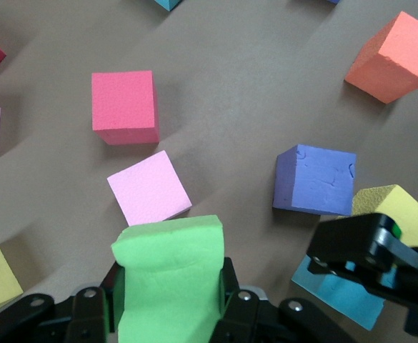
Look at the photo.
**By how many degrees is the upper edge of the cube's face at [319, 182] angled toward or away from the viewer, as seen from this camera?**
away by 9 degrees

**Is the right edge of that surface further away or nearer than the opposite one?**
further away

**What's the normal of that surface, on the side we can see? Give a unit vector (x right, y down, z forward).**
(0.10, -0.18, -0.98)

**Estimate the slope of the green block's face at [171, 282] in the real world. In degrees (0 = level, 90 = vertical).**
5 degrees

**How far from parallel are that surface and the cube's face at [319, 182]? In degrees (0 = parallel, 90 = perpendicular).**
6 degrees

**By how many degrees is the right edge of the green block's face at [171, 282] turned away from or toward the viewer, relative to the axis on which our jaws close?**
away by 1 degree

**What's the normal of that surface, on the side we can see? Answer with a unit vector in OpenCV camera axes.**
(0.08, -0.07, -0.99)

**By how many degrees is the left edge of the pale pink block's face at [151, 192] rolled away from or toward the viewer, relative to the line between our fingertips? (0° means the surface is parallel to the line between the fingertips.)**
toward by 2 degrees

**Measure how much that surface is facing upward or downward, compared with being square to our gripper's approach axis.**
up by 14 degrees

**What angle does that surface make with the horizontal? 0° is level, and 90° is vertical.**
0 degrees

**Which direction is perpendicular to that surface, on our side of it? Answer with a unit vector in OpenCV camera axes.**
(0.10, -0.16, -0.98)

